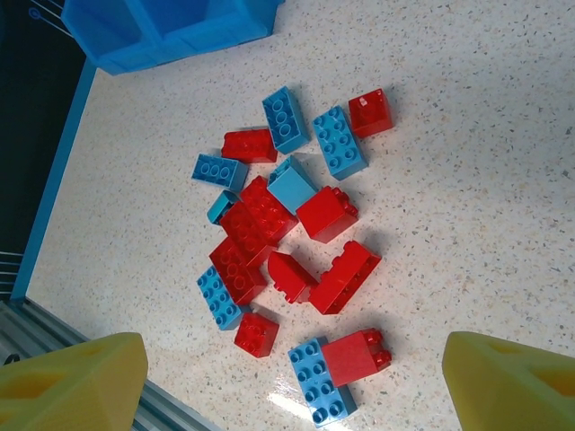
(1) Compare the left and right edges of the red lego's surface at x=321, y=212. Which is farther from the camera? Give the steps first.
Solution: Normal (right, down, forward): (-0.51, -0.20, -0.84)
Result: the left edge
